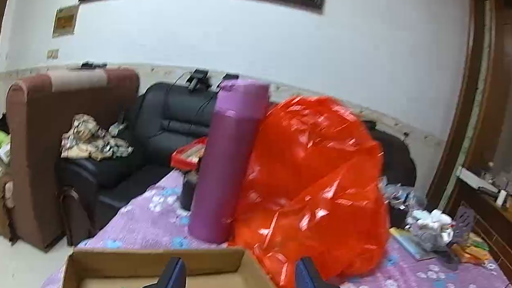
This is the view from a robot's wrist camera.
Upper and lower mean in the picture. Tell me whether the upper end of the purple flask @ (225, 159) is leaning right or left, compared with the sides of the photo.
right
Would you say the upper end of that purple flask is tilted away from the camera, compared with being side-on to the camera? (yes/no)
no
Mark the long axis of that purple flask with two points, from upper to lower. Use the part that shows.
(247, 78) and (204, 241)
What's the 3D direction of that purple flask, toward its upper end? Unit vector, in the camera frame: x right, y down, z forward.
x=0.27, y=-0.96, z=-0.08
